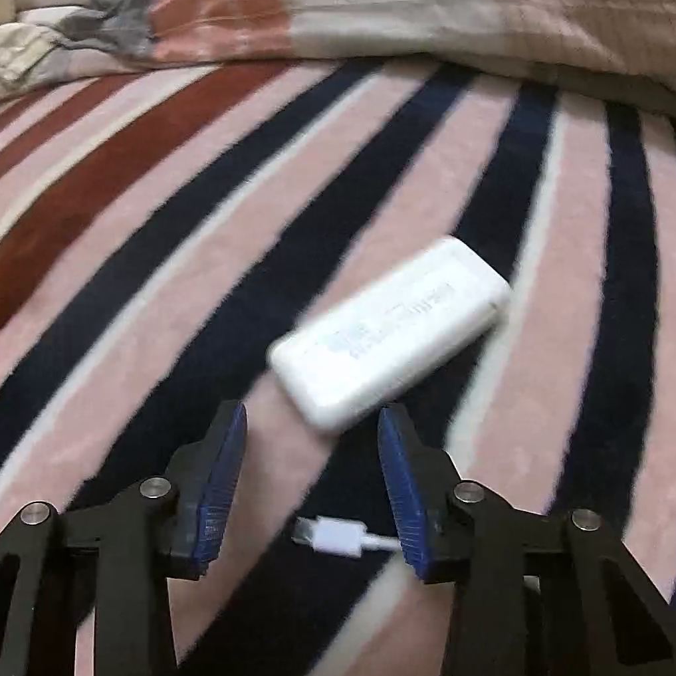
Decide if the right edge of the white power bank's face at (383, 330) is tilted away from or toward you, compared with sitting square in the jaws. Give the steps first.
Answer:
Normal (right, down, forward): x=-0.10, y=-0.46, z=-0.88
Line between the fingertips: x=1.00, y=0.00, z=0.08
Result: toward
